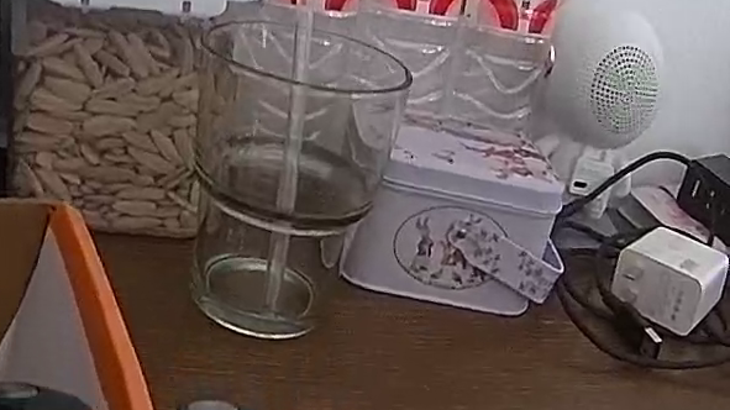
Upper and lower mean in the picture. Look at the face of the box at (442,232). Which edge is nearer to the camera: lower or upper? the upper edge
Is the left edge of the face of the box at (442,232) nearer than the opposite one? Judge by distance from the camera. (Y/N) Y
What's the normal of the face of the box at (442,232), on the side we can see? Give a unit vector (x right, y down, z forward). (0.11, 0.38, -0.92)
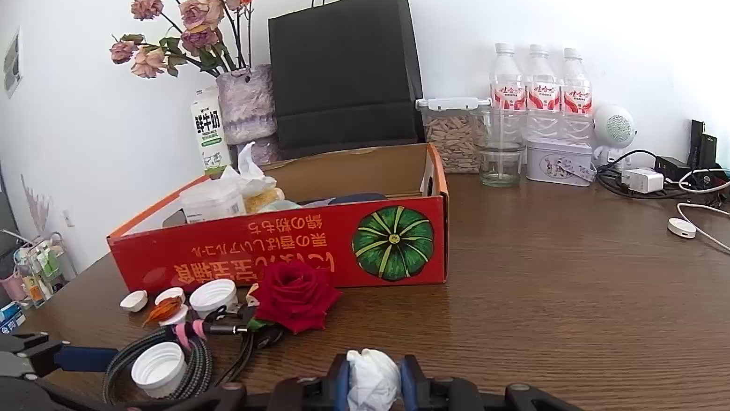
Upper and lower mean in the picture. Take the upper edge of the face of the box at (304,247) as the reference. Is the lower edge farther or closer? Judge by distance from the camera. farther
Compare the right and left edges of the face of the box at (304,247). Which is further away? the left edge
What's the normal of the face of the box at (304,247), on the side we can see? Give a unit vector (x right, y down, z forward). (-0.12, 0.37, -0.92)
